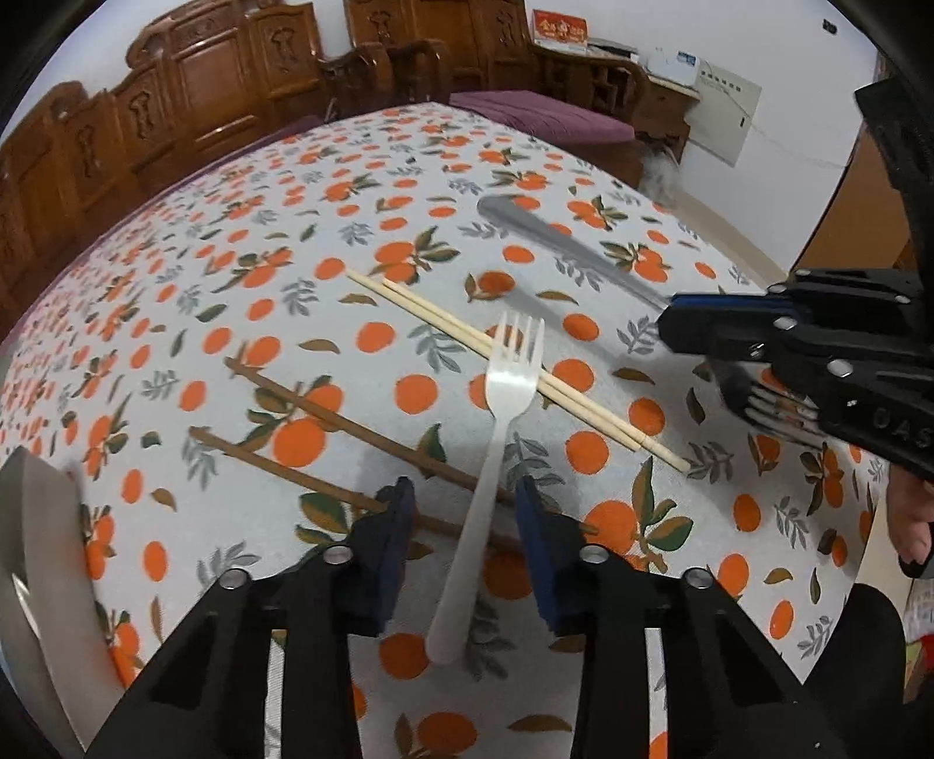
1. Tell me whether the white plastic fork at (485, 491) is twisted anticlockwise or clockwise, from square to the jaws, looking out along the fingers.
clockwise
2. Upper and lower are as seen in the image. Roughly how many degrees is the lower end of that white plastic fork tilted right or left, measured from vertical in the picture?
14° left
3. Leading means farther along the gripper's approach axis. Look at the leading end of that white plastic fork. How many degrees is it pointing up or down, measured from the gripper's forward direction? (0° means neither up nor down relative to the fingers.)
45° up
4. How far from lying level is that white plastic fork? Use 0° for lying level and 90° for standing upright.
1°
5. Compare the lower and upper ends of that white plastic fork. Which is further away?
the upper end
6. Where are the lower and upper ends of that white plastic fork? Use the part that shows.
(439, 664) and (525, 315)
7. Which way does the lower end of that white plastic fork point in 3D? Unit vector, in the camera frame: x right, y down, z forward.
[-0.24, 0.82, -0.52]
